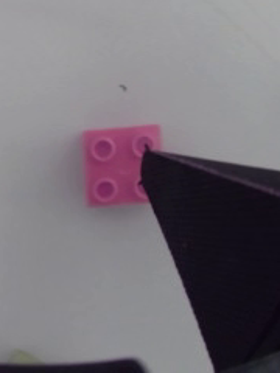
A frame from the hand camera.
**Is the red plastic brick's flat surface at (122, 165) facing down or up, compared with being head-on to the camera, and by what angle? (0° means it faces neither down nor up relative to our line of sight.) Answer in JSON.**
{"direction": "down", "degrees": 7}

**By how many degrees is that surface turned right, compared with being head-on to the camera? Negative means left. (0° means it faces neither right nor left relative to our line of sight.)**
3

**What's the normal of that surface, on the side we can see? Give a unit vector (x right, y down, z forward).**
x=0.11, y=0.18, z=-0.98

